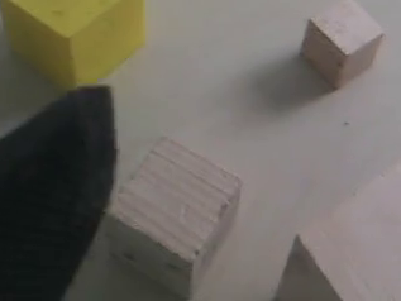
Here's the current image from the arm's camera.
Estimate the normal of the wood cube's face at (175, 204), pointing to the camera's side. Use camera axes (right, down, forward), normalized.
[0.03, -0.52, -0.85]
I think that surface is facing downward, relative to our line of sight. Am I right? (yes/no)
No
